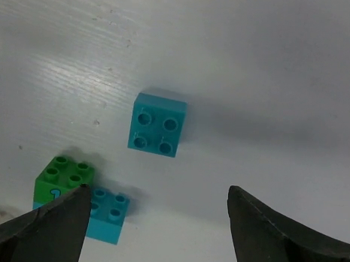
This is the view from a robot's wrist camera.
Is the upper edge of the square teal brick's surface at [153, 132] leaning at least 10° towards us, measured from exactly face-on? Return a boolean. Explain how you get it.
Normal (right, down, forward): [-0.03, 0.38, -0.92]
Result: true

